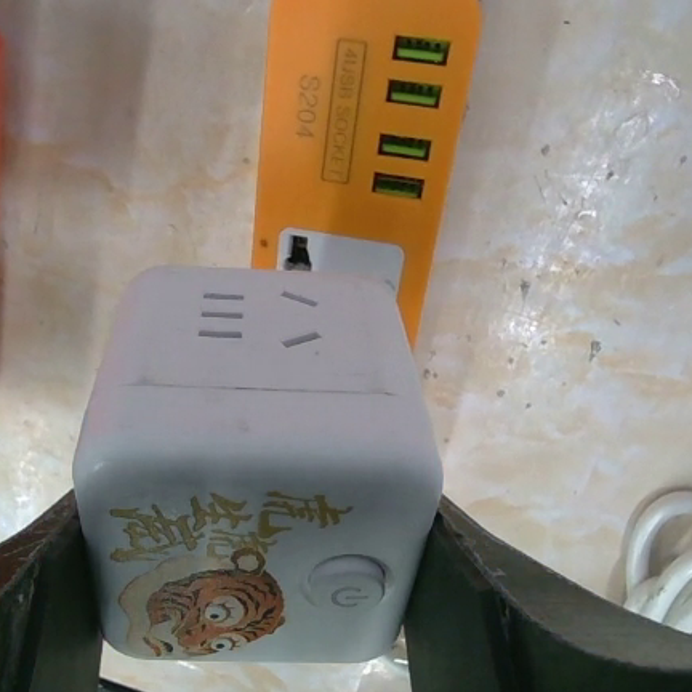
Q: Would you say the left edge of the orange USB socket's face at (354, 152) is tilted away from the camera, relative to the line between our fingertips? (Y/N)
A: Y
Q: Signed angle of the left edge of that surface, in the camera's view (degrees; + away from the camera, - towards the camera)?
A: 6
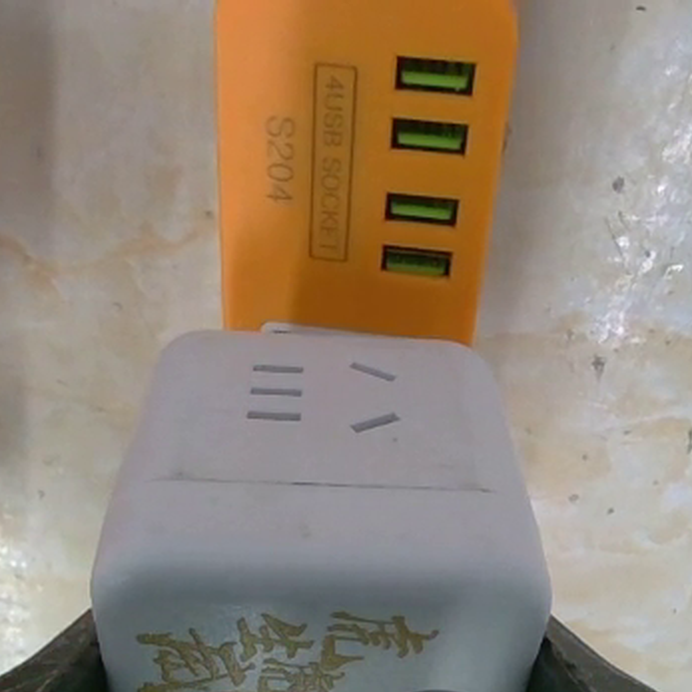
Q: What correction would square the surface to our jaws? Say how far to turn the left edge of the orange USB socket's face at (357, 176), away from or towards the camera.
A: Turn it towards the camera by 6°
